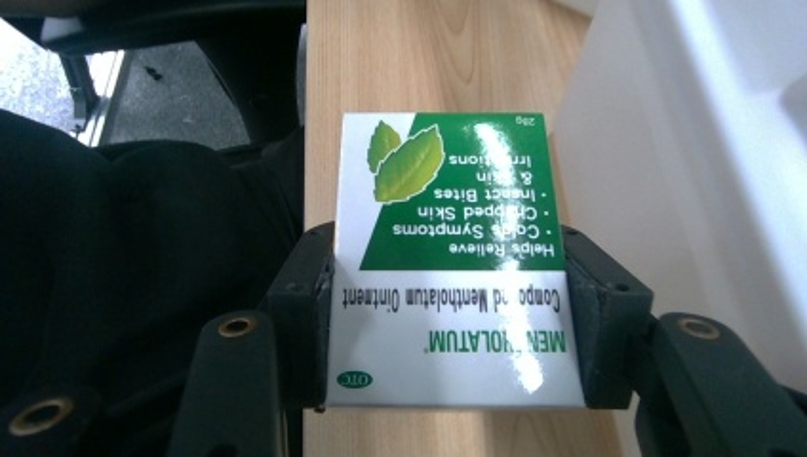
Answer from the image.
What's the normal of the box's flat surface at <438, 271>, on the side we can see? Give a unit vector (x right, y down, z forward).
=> x=0.00, y=-0.36, z=-0.93
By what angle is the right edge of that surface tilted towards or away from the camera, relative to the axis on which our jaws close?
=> towards by 1°
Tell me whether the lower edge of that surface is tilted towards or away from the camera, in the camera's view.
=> towards
